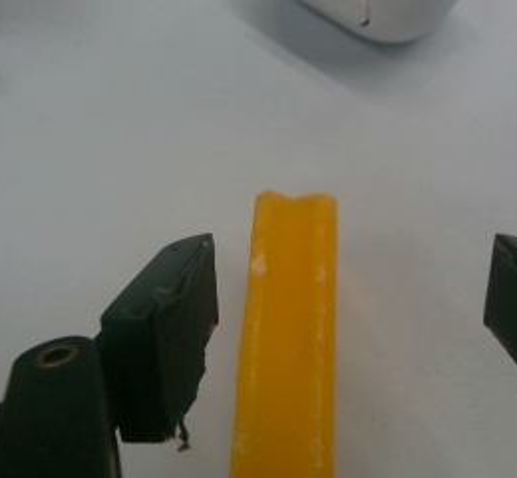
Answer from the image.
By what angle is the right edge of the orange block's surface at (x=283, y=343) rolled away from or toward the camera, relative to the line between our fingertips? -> toward the camera by 1 degree
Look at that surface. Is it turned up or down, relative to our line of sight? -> up
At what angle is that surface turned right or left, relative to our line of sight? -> left by 5 degrees
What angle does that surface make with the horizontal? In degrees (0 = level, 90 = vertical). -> 2 degrees
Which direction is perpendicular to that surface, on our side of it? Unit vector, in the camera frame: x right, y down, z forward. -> [-0.13, -0.42, -0.90]
